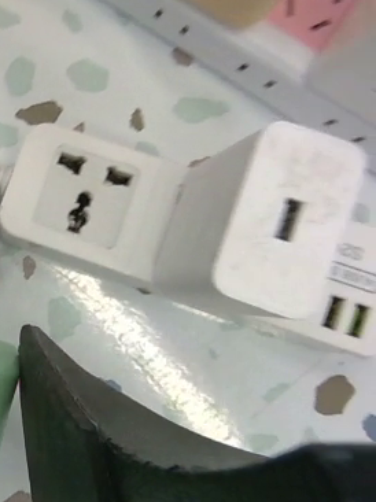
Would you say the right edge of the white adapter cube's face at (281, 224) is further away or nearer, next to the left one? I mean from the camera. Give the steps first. Normal (right, down, forward): x=0.34, y=-0.08, z=-0.94
Result: further away
